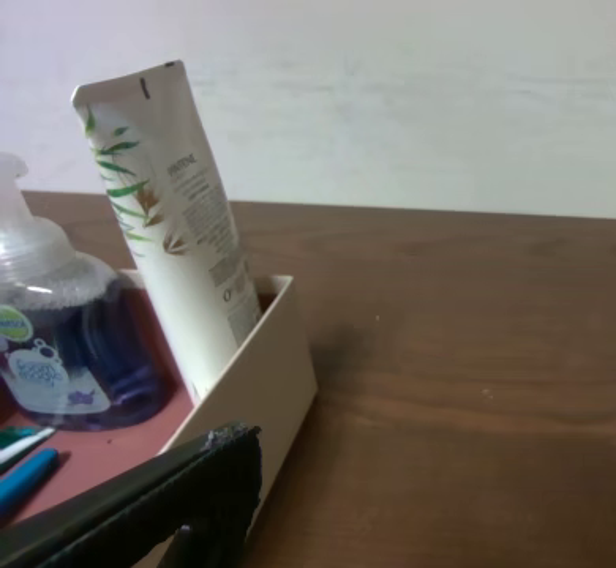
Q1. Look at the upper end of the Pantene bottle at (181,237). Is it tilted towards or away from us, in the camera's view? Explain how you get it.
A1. Ends: upper (121,64); lower (234,388)
Axis, lower to upper (right, down, forward): x=-0.20, y=-0.89, z=-0.41
Result: Towards.

